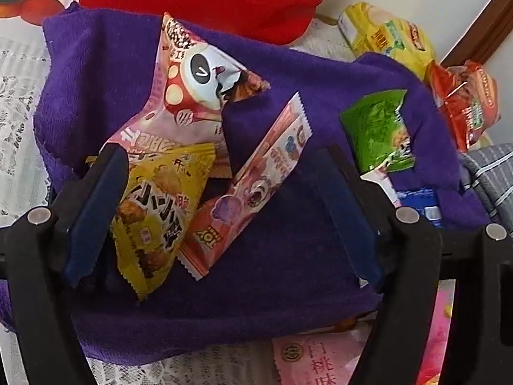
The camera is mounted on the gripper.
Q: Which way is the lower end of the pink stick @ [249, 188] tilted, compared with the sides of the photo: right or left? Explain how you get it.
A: Ends: lower [182, 269]; upper [312, 103]
Result: left
